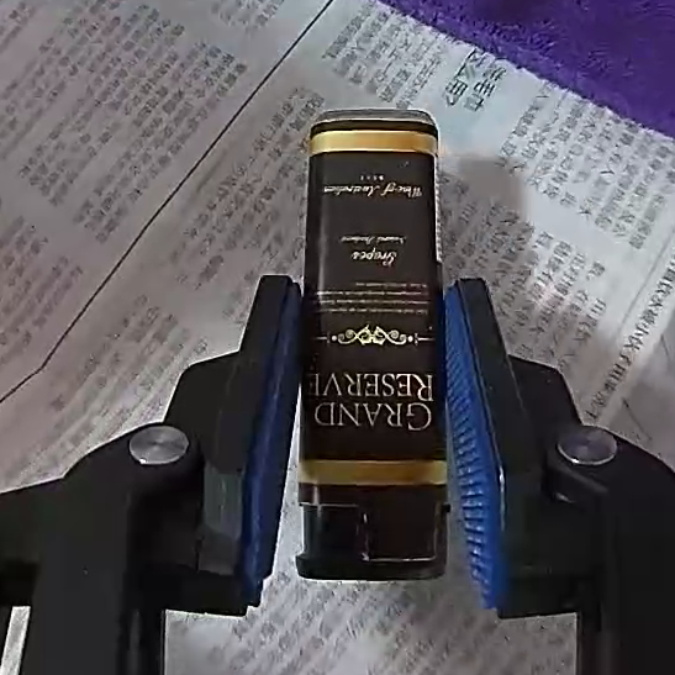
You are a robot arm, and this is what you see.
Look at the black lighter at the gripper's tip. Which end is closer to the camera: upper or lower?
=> the lower end
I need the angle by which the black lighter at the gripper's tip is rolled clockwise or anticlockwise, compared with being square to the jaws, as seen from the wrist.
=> 1° clockwise
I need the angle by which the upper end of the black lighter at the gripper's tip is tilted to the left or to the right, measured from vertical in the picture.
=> 1° to the right
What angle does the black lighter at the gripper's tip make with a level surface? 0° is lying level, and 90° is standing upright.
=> 3°
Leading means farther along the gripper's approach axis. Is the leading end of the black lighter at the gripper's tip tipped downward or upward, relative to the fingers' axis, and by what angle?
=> 46° upward
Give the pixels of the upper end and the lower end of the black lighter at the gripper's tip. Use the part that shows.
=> column 376, row 110 and column 369, row 580
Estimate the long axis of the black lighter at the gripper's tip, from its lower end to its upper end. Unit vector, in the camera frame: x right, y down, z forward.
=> [0.03, -0.98, 0.20]
